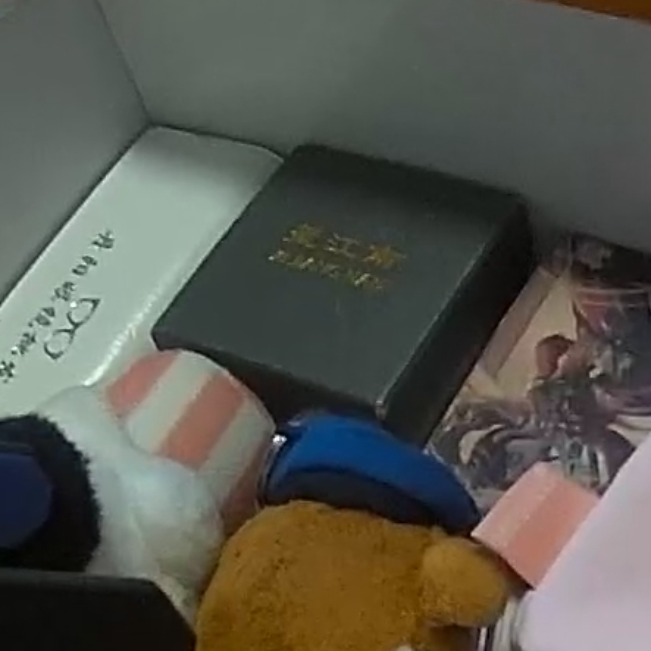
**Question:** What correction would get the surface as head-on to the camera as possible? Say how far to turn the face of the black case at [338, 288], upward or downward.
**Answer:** turn it downward by 43 degrees

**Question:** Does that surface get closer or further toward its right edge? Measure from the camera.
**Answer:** closer

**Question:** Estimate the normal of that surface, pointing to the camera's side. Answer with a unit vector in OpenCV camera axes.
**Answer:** [-0.26, -0.63, -0.73]

